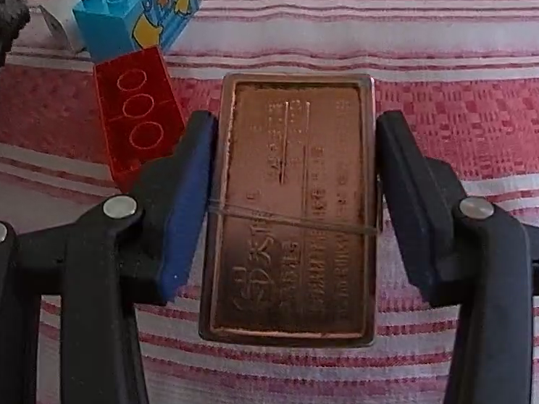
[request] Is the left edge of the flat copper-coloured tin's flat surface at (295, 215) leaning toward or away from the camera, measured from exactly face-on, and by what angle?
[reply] away by 3°
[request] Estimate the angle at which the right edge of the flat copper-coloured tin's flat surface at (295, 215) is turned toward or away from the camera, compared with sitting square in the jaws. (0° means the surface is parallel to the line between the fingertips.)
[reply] toward by 4°
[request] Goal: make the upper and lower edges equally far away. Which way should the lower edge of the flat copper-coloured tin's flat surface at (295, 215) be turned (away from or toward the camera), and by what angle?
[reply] turn it away from the camera by 13°
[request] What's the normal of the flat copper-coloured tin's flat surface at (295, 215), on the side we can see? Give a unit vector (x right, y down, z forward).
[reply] x=-0.11, y=-0.26, z=-0.96
